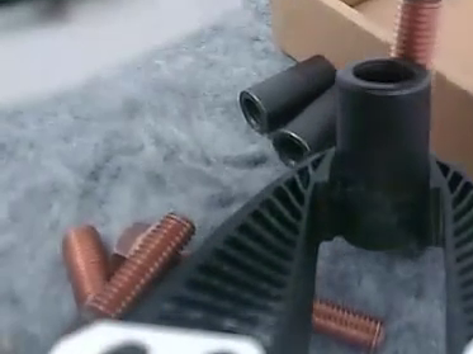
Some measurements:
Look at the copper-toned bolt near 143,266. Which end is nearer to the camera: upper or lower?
lower
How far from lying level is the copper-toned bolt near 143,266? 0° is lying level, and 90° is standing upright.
3°
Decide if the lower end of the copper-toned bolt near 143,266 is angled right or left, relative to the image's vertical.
left
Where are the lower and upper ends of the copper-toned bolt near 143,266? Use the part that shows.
99,319 and 184,216
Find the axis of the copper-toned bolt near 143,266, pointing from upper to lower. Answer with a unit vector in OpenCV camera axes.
x=-0.54, y=0.71, z=-0.45
